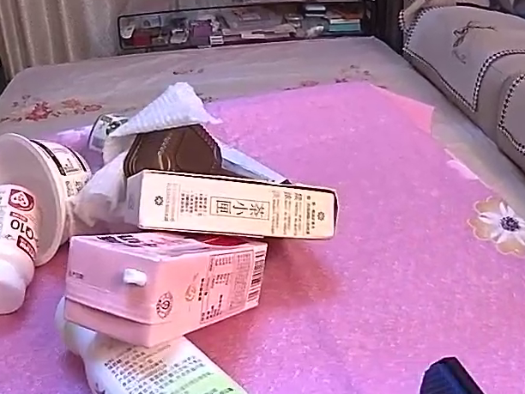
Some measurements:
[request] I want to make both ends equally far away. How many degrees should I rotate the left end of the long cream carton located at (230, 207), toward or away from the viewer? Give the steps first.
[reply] Ends: left (124, 195); right (336, 220)
Axis, right to left (right, down, forward): (-0.92, -0.12, -0.36)
Result: turn it 19 degrees away from the viewer
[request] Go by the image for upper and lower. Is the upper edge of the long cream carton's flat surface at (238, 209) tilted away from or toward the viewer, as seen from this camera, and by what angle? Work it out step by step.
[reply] Normal (right, down, forward): (0.37, -0.12, -0.92)
Result: 6 degrees away from the viewer
